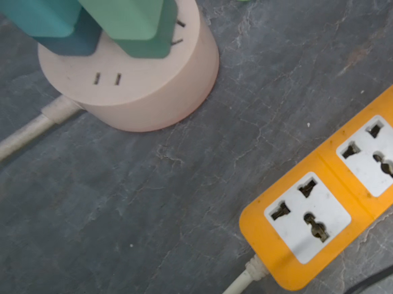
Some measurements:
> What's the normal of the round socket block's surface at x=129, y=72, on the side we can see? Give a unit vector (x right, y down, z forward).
(-0.44, -0.40, -0.81)
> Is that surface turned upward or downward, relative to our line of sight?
upward
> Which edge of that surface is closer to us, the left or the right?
the right edge
